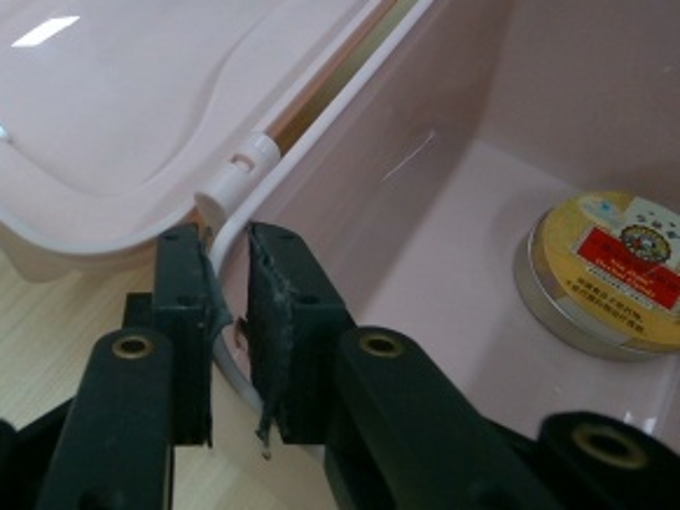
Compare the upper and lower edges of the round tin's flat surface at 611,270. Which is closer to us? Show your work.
Normal (right, down, forward): [0.18, -0.43, -0.89]
Result: The lower edge
